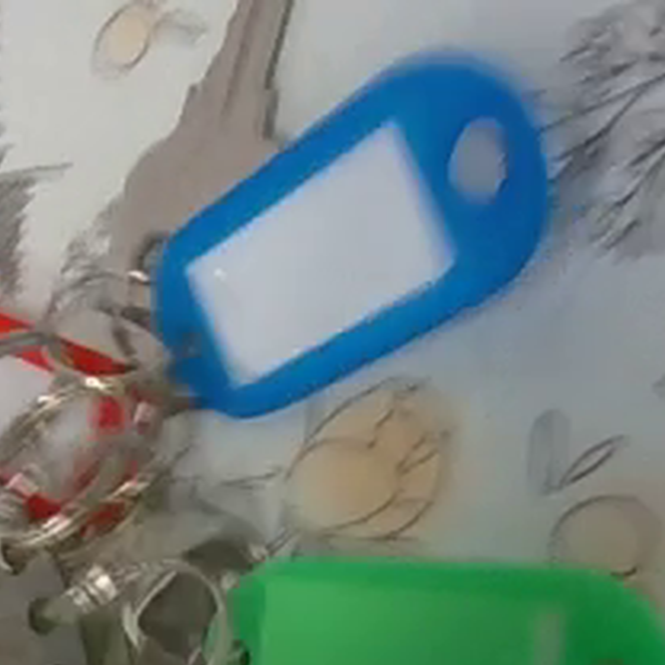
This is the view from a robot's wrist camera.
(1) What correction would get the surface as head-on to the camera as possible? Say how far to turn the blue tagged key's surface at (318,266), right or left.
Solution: Turn it right by 31 deg
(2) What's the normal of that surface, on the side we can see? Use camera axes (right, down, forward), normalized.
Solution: x=-0.50, y=-0.05, z=-0.87
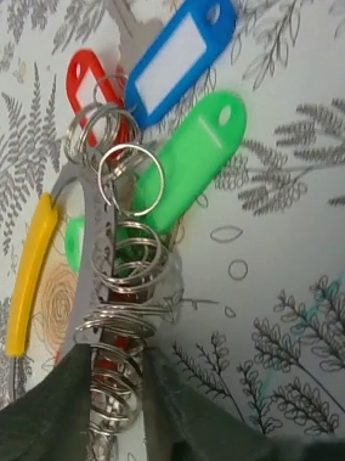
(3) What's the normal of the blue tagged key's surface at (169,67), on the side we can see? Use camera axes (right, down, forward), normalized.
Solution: x=-0.69, y=-0.05, z=-0.72
